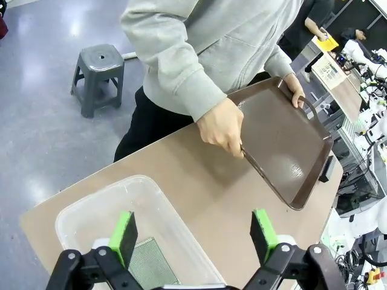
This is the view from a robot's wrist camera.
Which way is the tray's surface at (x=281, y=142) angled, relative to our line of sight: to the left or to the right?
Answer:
right
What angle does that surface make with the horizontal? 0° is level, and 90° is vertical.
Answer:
4 deg
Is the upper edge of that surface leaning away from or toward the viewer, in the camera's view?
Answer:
away
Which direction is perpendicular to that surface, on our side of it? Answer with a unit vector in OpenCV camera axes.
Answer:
[0.36, -0.48, -0.80]
